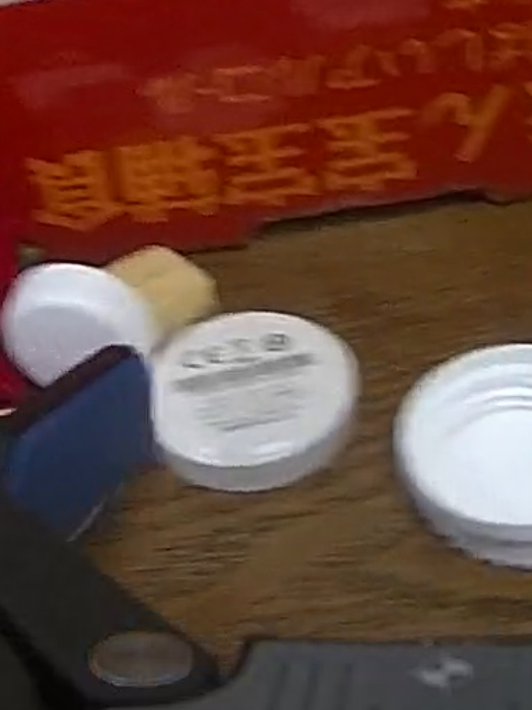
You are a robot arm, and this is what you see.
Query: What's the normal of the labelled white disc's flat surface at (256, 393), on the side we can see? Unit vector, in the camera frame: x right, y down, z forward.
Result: (-0.13, -0.68, -0.72)
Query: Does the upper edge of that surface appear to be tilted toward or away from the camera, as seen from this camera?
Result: Away from the camera.
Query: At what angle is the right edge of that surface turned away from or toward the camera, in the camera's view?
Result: 10° toward the camera.
